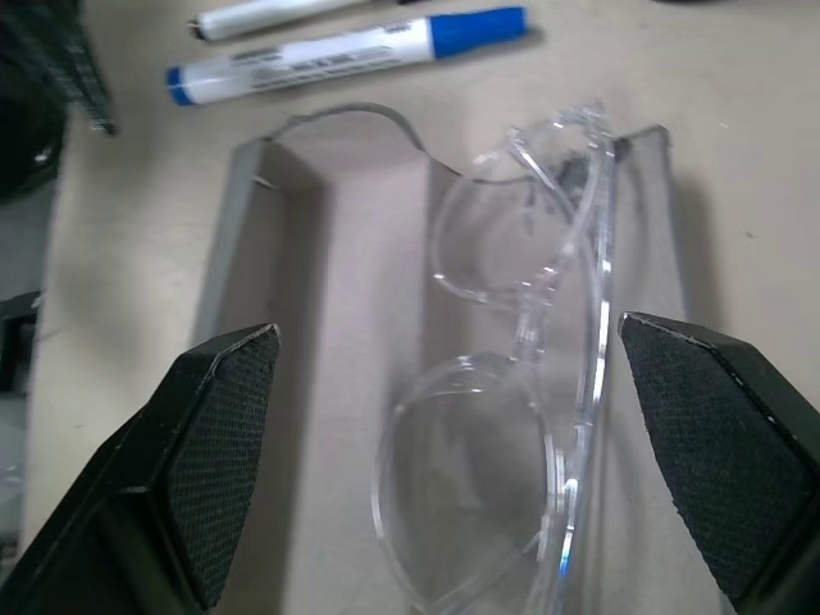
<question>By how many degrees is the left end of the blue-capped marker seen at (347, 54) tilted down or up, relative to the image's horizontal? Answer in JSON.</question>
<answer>{"direction": "down", "degrees": 10}</answer>
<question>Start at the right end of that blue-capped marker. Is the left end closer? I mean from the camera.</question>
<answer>no</answer>
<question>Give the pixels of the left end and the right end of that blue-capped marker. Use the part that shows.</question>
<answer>(168, 87) and (525, 23)</answer>
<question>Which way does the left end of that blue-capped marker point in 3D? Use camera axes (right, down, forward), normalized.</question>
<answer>[-0.98, 0.09, 0.16]</answer>
